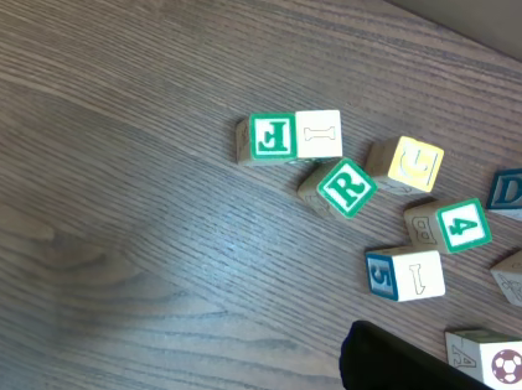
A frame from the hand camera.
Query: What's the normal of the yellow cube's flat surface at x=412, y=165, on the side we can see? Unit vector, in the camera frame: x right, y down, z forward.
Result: [0.34, -0.06, -0.94]
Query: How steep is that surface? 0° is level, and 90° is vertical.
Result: 0 degrees.
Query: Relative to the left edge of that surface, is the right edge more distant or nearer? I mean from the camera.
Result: More distant.
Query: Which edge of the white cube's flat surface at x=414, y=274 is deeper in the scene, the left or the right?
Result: Right.
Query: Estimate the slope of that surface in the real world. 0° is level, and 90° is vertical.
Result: 1 degree.
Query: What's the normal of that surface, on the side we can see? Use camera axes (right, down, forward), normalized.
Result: [0.32, -0.05, -0.95]
